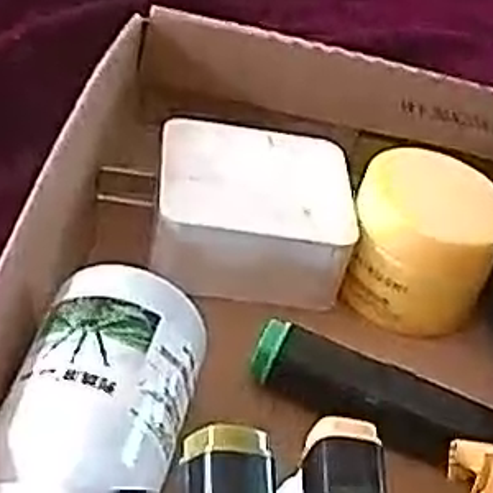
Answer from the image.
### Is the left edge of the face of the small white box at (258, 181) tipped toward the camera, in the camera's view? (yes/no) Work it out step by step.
Normal (right, down, forward): (0.19, -0.72, -0.67)
Result: Yes.

